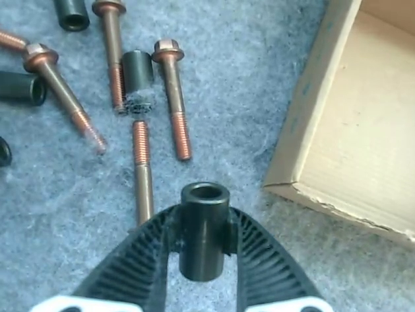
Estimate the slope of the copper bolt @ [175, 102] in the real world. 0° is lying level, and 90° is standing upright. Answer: 5°
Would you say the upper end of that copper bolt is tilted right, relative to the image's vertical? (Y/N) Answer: N
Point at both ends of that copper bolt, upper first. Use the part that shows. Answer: [165, 39] and [185, 160]
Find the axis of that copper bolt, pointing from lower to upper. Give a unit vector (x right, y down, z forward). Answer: x=-0.16, y=-0.99, z=0.05
